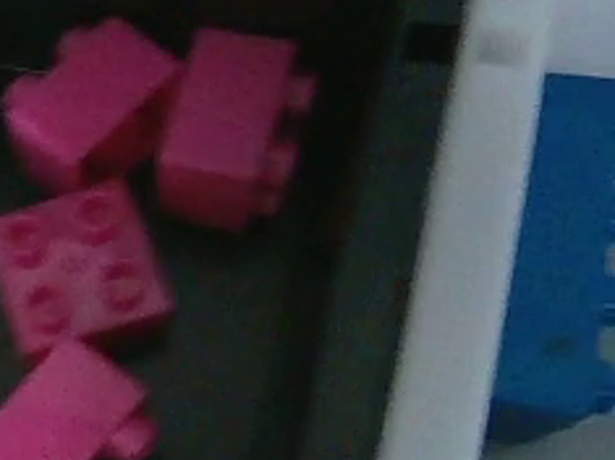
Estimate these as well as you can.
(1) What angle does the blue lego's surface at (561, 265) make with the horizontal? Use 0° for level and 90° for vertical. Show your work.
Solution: Normal (right, down, forward): [0.13, -0.32, -0.94]
Up: [0.11, -0.34, -0.93]
Result: 2°
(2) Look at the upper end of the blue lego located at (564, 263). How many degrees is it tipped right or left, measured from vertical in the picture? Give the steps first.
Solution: Ends: upper (583, 74); lower (546, 448)
Result: Right by 6°
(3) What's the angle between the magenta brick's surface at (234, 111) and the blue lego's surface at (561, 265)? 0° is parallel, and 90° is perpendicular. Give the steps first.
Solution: Normal (right, down, forward): [0.12, -0.31, -0.94]
Other normal: [0.13, -0.32, -0.94]
Result: 1°
